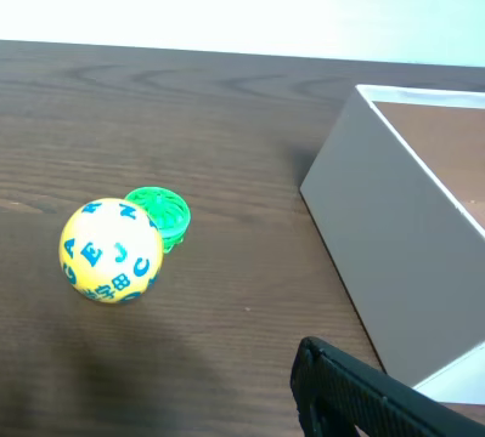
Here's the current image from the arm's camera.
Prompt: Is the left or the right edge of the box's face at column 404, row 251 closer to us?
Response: right

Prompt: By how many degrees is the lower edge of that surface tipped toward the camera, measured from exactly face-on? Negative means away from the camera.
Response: 3

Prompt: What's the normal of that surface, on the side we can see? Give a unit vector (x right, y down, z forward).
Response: (-0.95, -0.05, -0.32)

